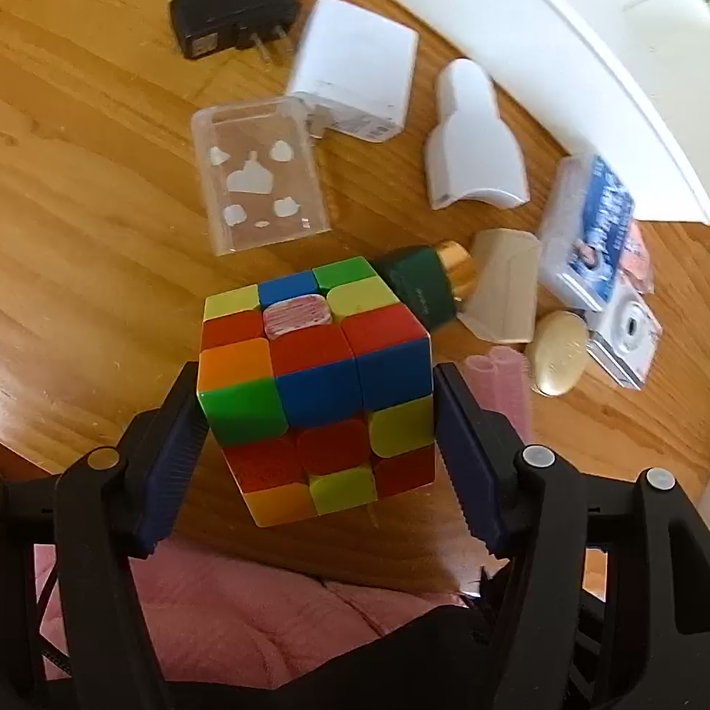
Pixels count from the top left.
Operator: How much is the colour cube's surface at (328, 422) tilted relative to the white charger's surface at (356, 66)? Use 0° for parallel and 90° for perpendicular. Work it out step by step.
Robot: Normal (right, down, forward): (0.24, 0.50, -0.83)
Other normal: (0.36, 0.17, -0.92)
Result: 21 deg
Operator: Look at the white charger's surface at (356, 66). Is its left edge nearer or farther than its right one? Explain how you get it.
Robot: Normal (right, down, forward): (0.36, 0.17, -0.92)
Result: nearer
